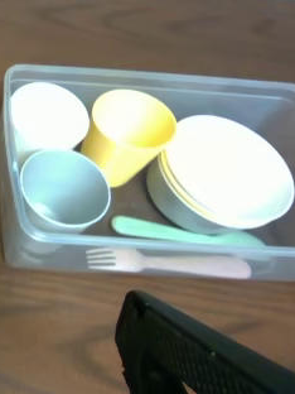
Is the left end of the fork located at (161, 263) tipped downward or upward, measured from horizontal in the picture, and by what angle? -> 4° up
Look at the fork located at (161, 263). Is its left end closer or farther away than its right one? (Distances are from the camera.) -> Closer
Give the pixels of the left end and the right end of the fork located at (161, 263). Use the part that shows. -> (86, 258) and (251, 269)
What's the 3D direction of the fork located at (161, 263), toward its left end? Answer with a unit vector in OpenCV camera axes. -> x=-0.85, y=-0.06, z=-0.52
